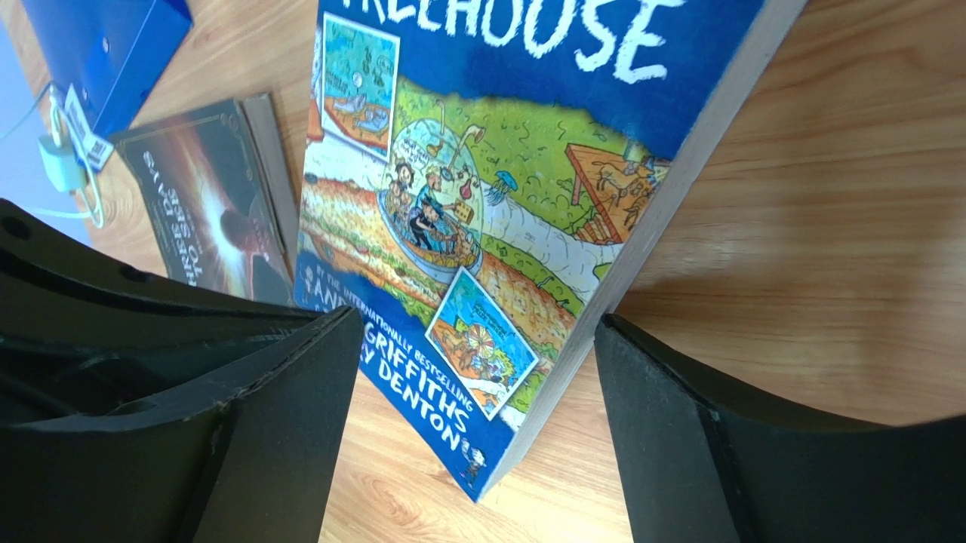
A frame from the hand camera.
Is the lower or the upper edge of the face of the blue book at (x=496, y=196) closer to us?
the upper edge
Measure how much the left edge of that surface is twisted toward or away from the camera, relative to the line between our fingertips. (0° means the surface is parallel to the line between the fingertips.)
away from the camera by 41°
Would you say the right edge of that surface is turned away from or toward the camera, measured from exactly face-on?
toward the camera
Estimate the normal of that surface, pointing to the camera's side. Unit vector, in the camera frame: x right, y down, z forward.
(-0.65, 0.28, -0.70)
